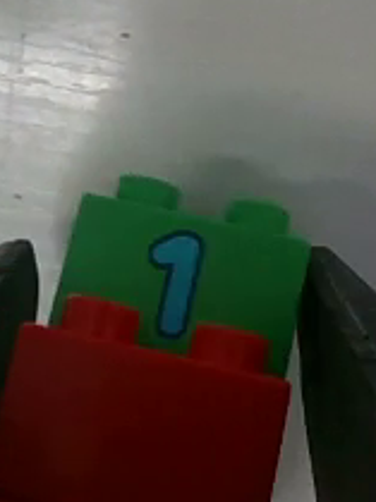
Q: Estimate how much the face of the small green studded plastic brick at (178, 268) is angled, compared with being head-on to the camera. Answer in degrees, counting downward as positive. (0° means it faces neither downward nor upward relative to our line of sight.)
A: -18
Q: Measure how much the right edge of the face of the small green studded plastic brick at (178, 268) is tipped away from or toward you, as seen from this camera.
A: toward by 3°
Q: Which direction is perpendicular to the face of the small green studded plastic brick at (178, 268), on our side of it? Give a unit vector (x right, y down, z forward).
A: [-0.04, -0.33, -0.94]
